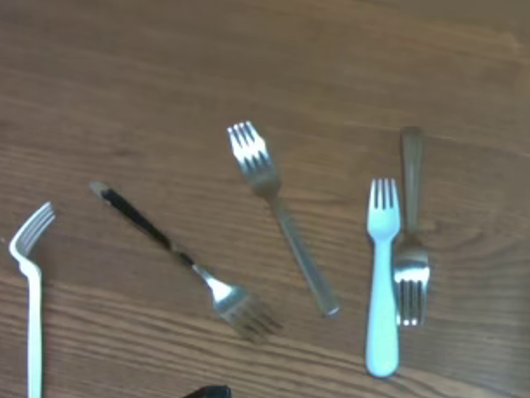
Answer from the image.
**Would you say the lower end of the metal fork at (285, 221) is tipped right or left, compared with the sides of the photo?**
Right

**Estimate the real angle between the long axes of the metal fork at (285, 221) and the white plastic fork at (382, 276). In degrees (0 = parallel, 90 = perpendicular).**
27°

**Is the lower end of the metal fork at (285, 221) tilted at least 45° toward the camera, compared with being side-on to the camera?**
No

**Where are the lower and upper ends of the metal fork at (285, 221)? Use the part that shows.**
(332, 313) and (236, 123)

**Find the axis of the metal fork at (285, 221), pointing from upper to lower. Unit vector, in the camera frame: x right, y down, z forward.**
[0.34, 0.74, -0.58]

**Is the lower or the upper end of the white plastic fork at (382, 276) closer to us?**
Lower

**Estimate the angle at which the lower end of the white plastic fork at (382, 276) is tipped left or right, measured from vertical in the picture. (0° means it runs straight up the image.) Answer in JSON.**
{"direction": "none", "degrees": 0}

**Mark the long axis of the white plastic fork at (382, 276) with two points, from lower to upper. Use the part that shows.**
(382, 376) and (383, 179)

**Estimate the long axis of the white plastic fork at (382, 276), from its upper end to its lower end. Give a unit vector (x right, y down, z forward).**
[-0.12, 0.81, -0.57]

